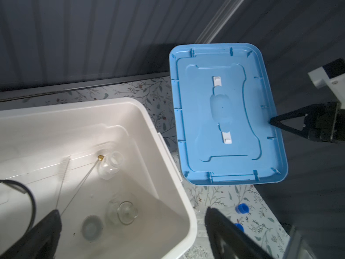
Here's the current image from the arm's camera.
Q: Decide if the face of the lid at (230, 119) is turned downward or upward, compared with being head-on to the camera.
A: Up
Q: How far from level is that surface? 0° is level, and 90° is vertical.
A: 25°
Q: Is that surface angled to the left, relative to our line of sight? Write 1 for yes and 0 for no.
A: 0
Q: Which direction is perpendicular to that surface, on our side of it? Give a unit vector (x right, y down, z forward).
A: [0.28, -0.25, -0.93]
